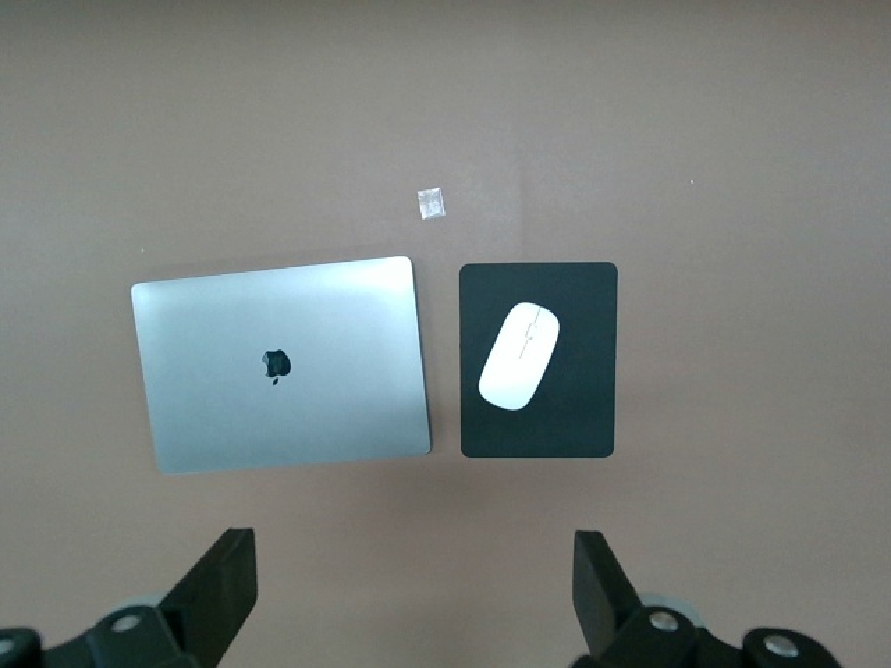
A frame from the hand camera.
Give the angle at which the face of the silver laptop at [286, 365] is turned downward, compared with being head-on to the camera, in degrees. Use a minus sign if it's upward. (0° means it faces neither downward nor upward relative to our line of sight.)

10

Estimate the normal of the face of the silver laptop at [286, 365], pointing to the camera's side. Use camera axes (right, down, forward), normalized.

x=-0.06, y=0.11, z=-0.99

